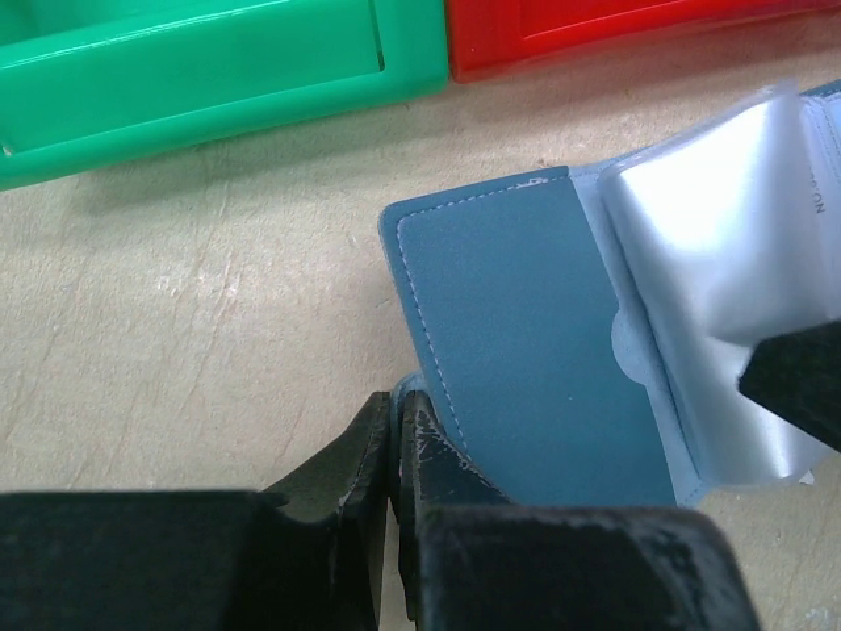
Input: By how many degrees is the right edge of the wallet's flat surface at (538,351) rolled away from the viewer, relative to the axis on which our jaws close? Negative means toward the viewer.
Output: 22
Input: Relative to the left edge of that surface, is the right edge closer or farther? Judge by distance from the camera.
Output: Farther.
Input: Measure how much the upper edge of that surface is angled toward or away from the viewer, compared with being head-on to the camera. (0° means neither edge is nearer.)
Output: 0°.
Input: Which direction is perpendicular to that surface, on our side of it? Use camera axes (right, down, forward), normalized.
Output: (0.37, -0.06, -0.93)
